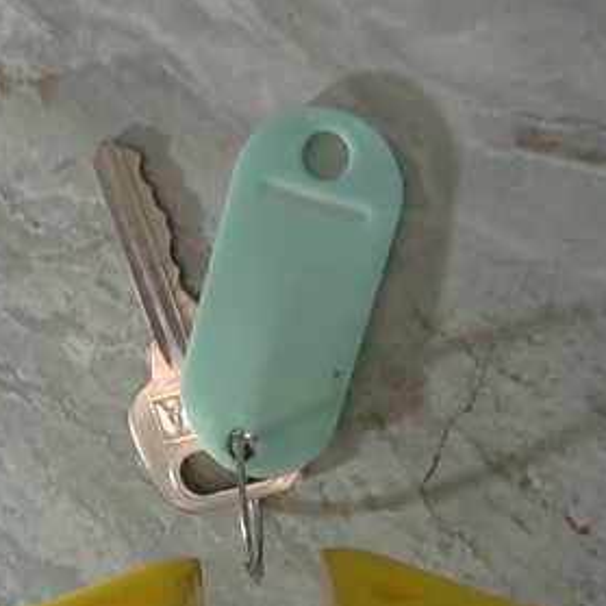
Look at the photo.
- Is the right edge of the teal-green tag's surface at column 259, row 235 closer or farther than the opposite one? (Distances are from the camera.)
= Closer.
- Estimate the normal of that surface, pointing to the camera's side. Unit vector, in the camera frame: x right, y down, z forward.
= [-0.12, 0.12, -0.99]
